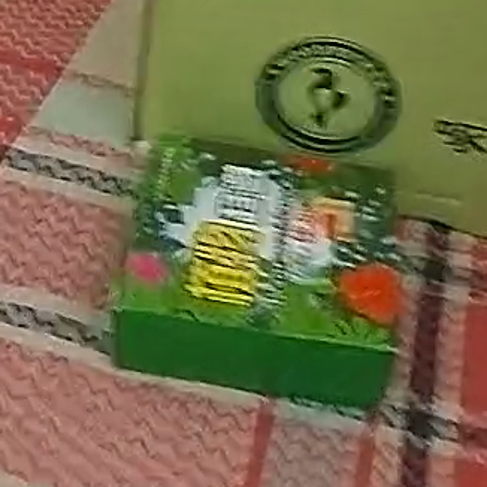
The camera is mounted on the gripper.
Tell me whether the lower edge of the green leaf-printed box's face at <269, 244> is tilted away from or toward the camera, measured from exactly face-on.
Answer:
toward
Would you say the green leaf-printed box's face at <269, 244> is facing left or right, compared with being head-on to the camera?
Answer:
right
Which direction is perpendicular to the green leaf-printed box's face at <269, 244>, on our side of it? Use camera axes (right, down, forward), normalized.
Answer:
x=0.14, y=-0.70, z=-0.70
